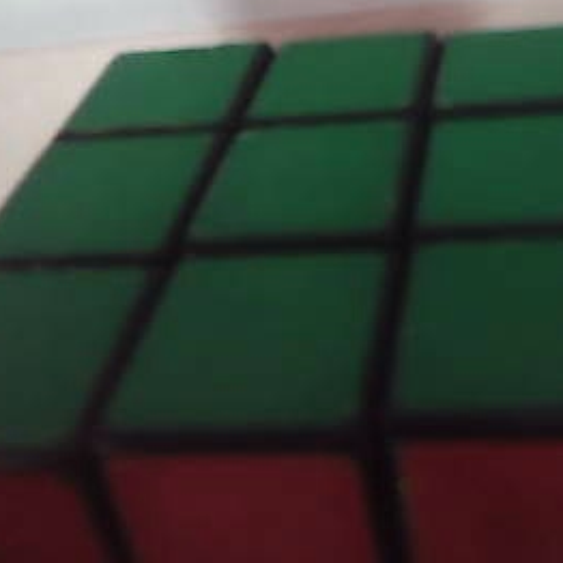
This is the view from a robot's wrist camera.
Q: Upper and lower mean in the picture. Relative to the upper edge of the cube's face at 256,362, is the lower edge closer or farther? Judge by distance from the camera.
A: closer
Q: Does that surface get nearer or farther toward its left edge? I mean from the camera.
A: farther
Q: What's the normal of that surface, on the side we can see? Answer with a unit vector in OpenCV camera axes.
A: [-0.24, -0.75, -0.62]
